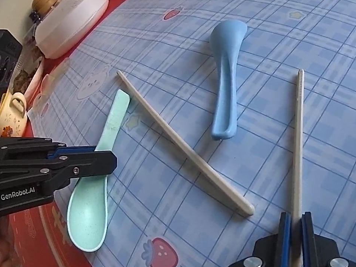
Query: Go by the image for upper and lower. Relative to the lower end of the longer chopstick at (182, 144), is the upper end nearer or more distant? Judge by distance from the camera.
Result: more distant
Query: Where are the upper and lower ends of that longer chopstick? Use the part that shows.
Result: (117, 70) and (254, 213)
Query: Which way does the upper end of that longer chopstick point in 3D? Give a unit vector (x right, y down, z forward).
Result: (-0.53, -0.52, 0.67)
